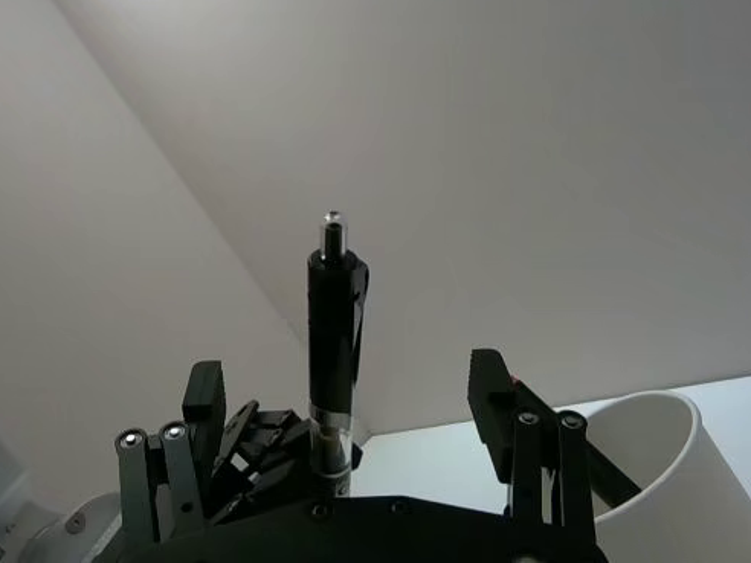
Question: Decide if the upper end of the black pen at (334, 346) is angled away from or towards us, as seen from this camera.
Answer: towards

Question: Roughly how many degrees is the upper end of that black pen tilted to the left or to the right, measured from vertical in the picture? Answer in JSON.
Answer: {"direction": "right", "degrees": 1}

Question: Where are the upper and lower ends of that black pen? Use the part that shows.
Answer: (336, 212) and (331, 495)

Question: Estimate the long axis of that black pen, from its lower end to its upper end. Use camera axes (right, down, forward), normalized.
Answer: [0.05, -0.82, -0.57]

